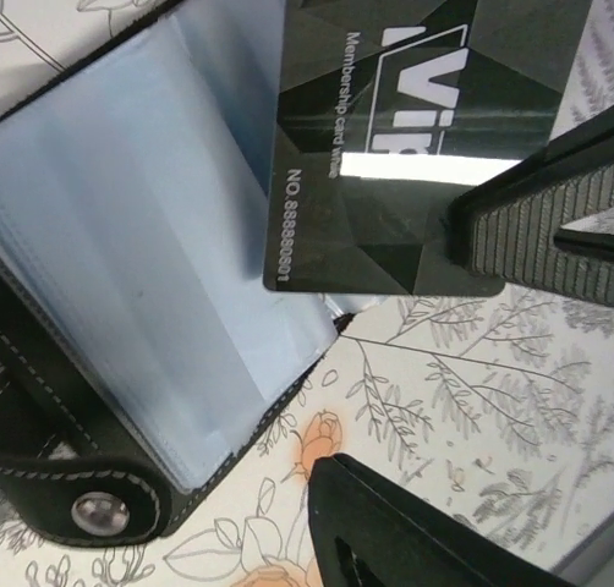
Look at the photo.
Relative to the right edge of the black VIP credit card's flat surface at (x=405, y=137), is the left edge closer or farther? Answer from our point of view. closer
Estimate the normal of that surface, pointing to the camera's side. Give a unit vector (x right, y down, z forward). (0.30, 0.37, -0.88)
